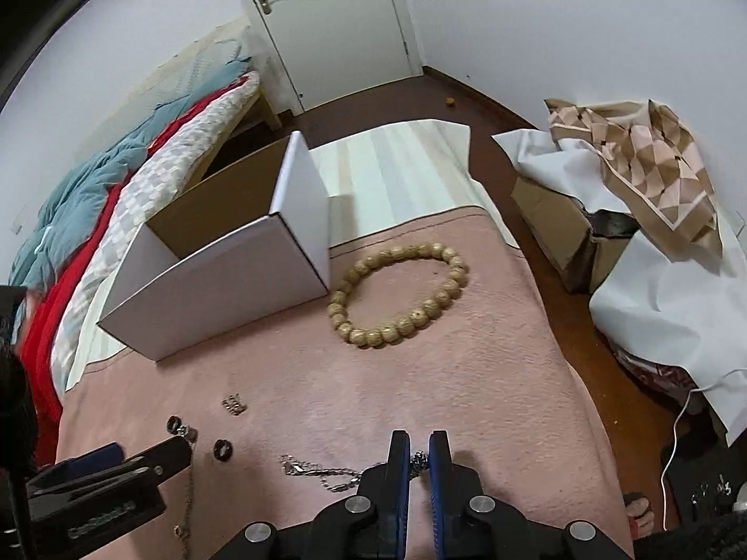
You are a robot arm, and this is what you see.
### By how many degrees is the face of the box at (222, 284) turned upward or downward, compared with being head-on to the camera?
Down by 49°.

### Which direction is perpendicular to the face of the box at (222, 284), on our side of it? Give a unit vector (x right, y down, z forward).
x=0.12, y=0.74, z=-0.67

